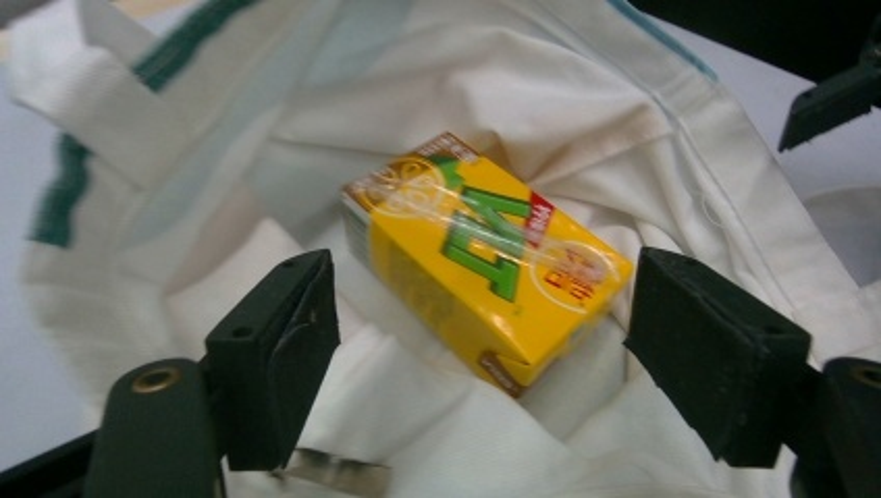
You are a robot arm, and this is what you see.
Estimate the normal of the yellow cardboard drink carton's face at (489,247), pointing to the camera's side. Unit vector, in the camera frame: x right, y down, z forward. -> [0.07, -0.61, -0.79]
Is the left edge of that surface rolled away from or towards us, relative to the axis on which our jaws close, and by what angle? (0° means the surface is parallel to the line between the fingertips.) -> towards by 4°
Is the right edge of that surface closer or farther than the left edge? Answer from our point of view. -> farther
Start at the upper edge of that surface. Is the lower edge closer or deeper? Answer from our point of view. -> closer
